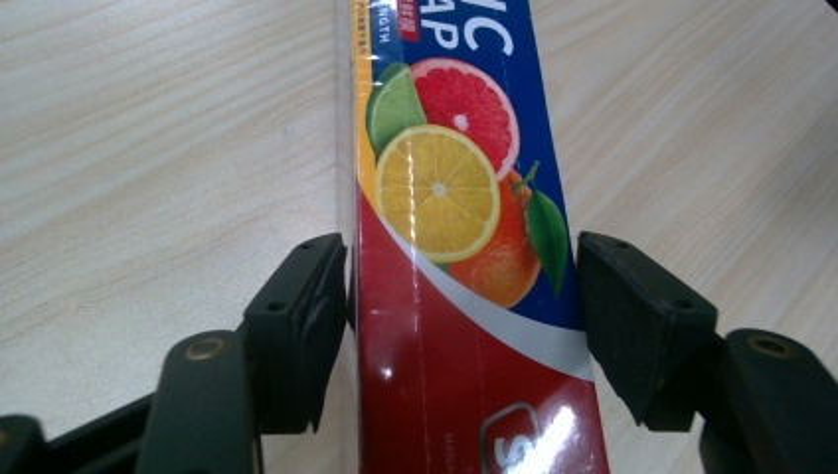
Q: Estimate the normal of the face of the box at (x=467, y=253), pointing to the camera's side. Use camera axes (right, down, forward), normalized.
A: x=0.12, y=-0.33, z=-0.94
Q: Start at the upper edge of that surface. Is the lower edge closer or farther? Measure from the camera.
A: closer
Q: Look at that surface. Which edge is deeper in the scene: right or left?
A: right
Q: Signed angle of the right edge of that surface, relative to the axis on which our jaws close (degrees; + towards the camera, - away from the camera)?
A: -7
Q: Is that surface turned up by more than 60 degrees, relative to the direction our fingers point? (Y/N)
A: N
